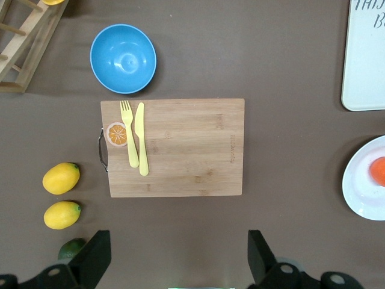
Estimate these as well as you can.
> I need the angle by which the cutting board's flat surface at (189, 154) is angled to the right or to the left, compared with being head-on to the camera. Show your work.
Normal (right, down, forward): [0.00, 0.22, -0.98]
Result: left by 1°
